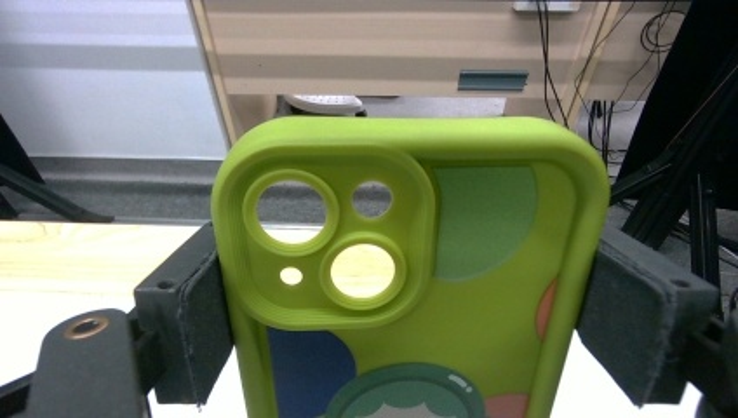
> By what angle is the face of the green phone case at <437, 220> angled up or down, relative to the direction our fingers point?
down by 3°
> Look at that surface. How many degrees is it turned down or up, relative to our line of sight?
down by 23°
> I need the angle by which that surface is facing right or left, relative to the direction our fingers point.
right by 3°
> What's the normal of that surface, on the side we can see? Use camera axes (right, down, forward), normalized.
[0.05, 0.36, -0.93]
